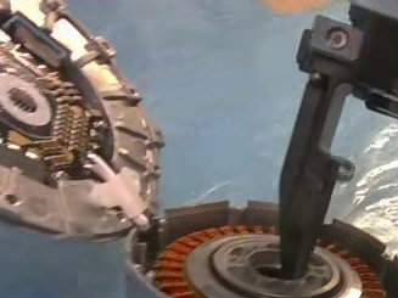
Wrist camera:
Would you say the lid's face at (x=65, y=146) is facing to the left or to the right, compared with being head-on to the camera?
right
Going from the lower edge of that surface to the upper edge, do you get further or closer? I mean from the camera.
further
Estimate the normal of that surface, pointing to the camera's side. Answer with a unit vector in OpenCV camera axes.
(0.40, -0.60, -0.70)
